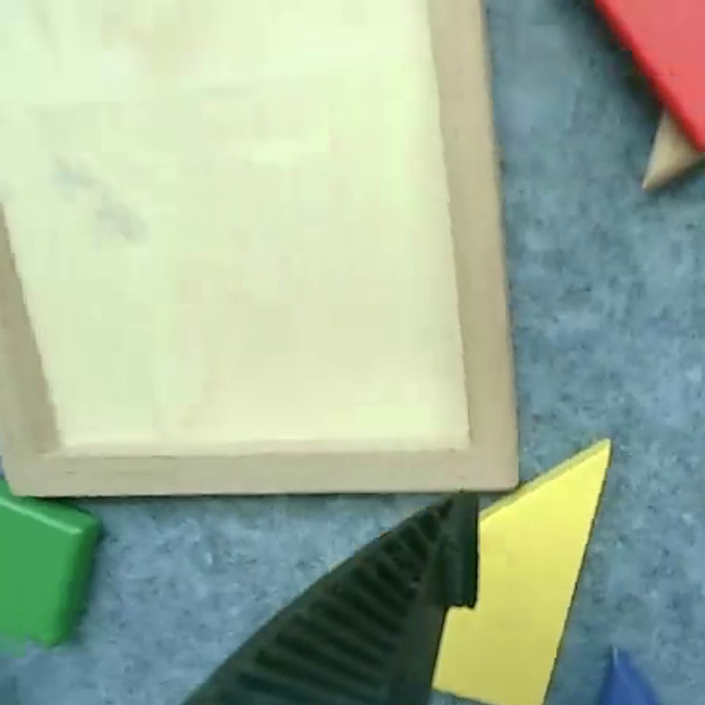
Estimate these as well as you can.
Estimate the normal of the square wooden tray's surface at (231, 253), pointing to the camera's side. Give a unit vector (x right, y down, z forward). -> x=-0.31, y=0.24, z=-0.92
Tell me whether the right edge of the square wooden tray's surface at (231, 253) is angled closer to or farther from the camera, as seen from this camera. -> Closer to the camera
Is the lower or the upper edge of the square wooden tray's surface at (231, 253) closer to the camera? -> The upper edge
